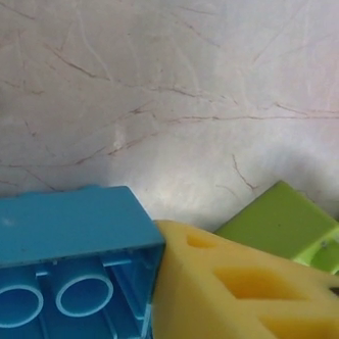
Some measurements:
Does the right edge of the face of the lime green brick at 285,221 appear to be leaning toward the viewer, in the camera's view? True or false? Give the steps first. Normal (right, down, forward): [-0.44, -0.49, -0.76]
Result: True
